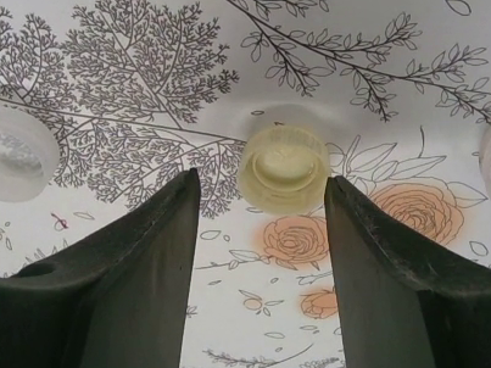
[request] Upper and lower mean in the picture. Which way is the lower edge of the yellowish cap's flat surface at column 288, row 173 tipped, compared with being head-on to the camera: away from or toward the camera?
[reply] away from the camera
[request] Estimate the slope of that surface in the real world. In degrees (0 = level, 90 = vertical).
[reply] 16 degrees
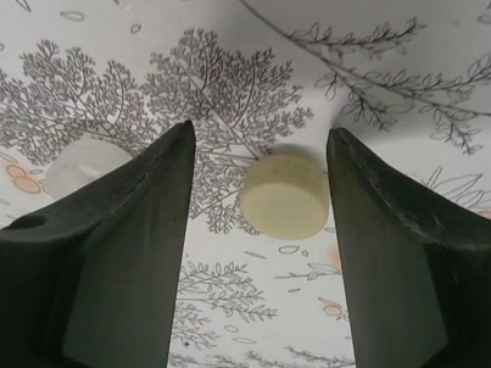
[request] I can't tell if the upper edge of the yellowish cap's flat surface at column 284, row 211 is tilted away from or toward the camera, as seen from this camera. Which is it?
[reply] toward the camera
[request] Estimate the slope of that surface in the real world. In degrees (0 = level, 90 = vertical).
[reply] 4 degrees
